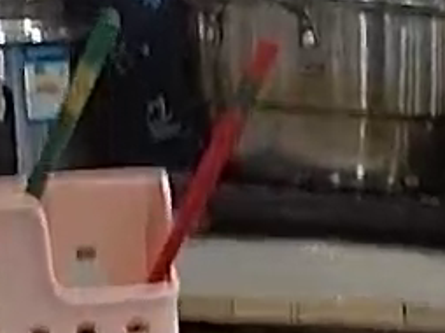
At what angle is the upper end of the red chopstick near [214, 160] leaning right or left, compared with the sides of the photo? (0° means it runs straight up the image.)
Right by 26 degrees.

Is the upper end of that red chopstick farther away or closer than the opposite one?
Farther away.

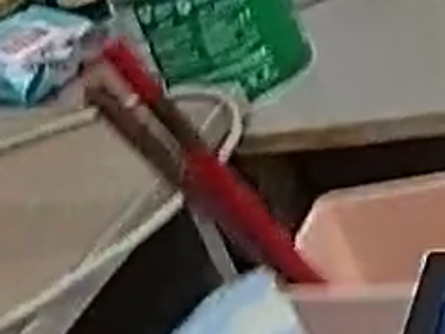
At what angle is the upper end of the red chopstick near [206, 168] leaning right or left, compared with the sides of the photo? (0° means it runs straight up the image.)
Left by 38 degrees.

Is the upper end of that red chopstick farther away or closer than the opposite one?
Closer.

